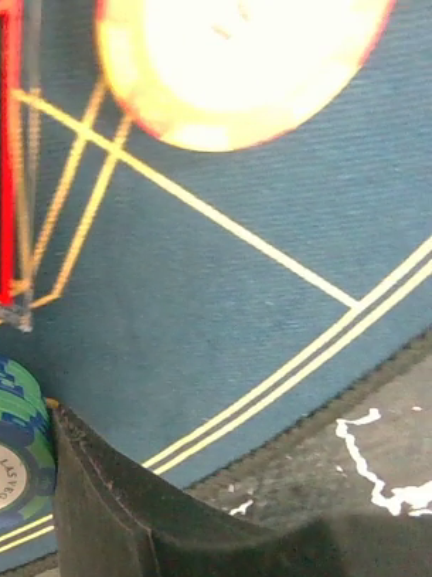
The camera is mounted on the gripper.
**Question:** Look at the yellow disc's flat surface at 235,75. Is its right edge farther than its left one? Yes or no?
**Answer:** Yes

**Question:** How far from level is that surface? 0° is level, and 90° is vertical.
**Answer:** 1°

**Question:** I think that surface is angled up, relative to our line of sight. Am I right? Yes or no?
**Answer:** No

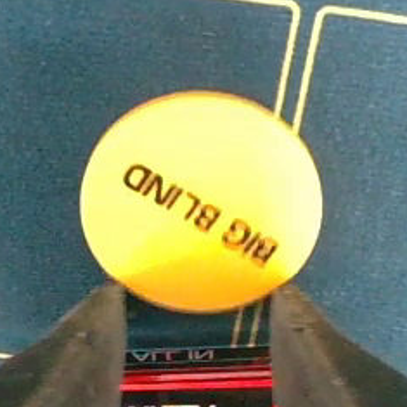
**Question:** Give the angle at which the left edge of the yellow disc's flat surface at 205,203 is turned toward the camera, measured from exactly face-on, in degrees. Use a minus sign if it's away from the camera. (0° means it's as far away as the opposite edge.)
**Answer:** -2

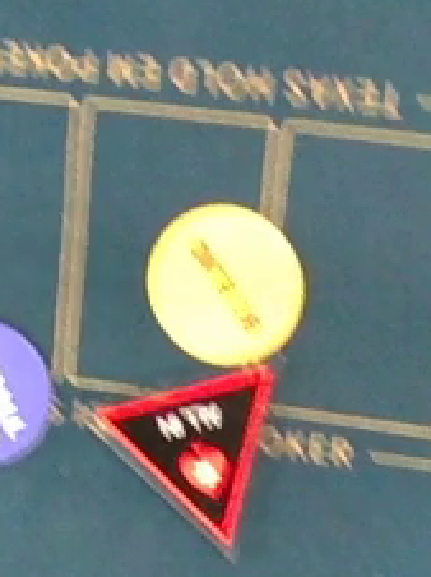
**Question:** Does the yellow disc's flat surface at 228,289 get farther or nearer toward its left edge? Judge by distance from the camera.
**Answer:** Farther

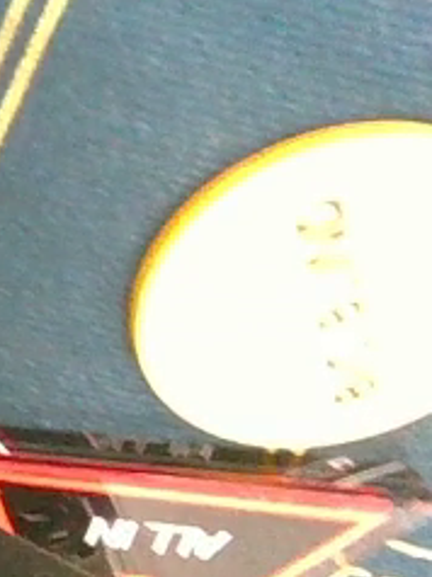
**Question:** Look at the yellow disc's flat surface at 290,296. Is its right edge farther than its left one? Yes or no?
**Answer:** Yes

